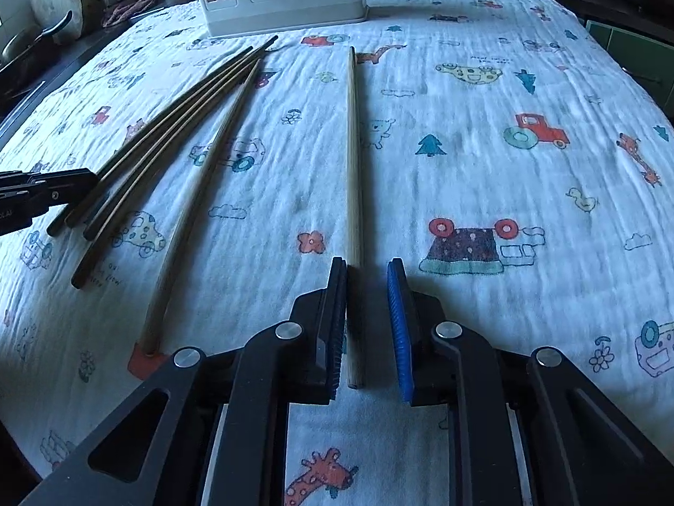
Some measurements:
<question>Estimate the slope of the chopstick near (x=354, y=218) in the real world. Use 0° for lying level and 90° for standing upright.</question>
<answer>1 degree</answer>
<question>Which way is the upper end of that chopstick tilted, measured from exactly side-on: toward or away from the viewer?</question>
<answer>away</answer>
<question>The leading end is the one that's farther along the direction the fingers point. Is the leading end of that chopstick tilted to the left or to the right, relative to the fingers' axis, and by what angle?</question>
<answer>2 degrees left</answer>
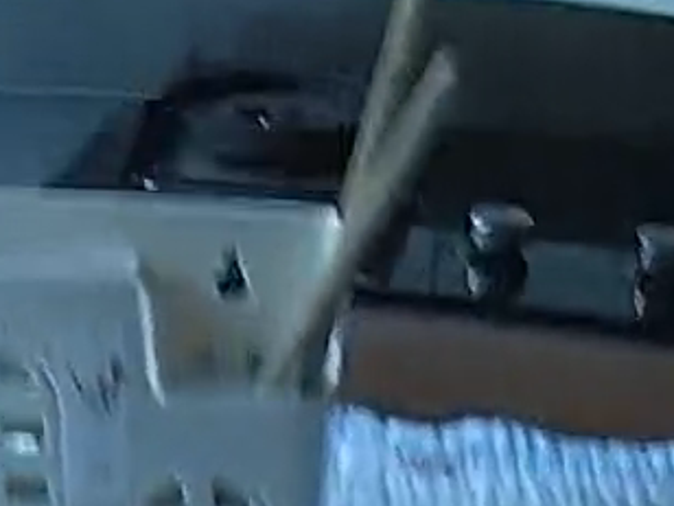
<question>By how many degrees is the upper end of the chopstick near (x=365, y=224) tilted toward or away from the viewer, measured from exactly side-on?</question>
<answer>43 degrees toward</answer>
